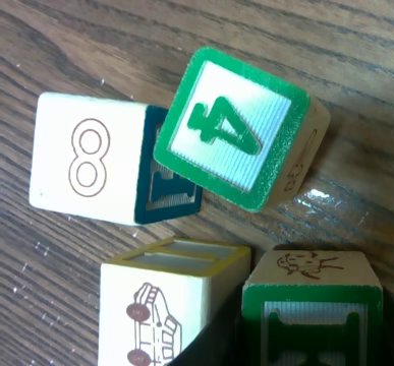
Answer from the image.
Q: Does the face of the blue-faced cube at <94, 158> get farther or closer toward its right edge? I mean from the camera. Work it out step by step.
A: Normal (right, down, forward): x=-0.50, y=0.04, z=-0.87
Result: closer
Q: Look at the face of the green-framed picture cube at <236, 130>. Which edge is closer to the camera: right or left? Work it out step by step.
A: Normal (right, down, forward): x=-0.50, y=0.05, z=-0.86
Result: right
